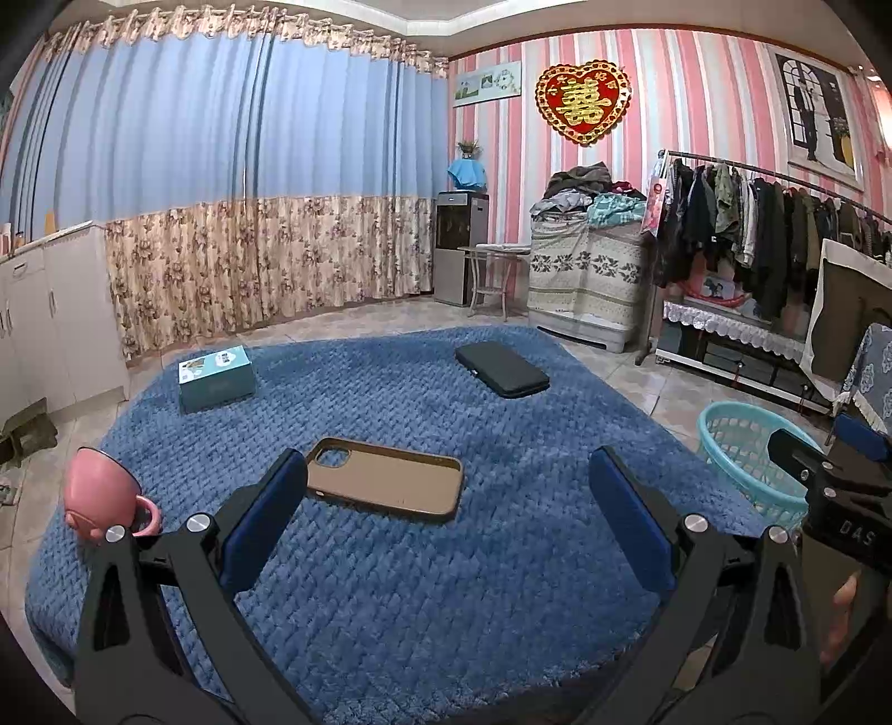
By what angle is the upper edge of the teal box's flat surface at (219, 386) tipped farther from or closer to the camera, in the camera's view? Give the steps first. Normal (right, down, forward): [0.66, 0.30, -0.69]
Result: 21 degrees closer to the camera.
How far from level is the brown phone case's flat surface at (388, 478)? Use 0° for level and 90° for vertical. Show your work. Normal (right, down, forward): [0.03, -0.92, -0.40]
Up: [0.02, -0.91, -0.41]
Result: 1 degree.
